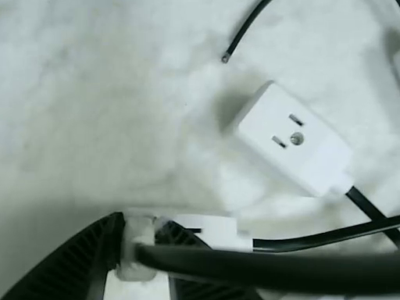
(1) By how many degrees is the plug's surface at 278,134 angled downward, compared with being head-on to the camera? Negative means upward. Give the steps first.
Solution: Normal (right, down, forward): x=0.19, y=-0.15, z=-0.97
Result: -11
